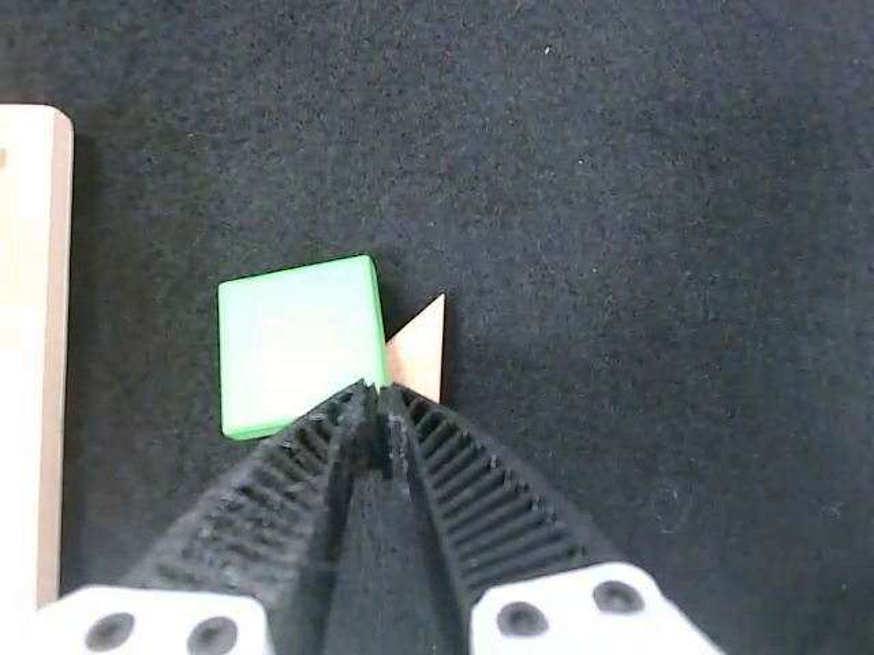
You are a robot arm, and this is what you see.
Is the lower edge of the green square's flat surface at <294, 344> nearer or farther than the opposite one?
Nearer.
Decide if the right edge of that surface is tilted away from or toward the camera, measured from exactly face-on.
Toward.
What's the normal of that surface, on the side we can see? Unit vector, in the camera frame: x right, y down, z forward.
x=-0.08, y=-0.30, z=-0.95
